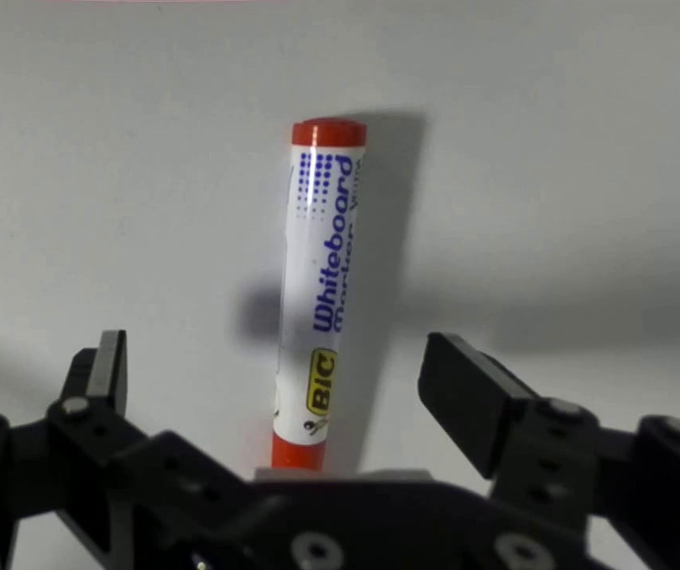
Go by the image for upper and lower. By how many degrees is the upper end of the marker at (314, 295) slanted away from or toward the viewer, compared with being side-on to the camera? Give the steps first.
Ends: upper (330, 118); lower (298, 471)
Axis, lower to upper (right, down, forward): x=0.10, y=-0.95, z=-0.30
Result: Toward by 21 degrees.
